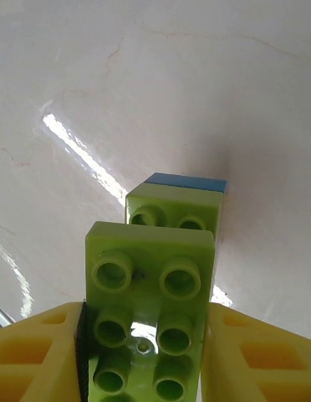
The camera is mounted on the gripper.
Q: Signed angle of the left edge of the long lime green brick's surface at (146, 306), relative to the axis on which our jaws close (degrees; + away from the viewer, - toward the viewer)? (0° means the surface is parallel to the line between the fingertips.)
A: 7
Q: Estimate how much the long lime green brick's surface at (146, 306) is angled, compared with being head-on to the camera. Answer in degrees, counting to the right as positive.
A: -8
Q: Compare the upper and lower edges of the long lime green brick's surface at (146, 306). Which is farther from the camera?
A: the lower edge
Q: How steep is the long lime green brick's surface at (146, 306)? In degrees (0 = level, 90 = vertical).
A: 9°
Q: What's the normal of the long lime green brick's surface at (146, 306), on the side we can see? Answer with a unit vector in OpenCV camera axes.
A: [-0.09, 0.24, -0.97]
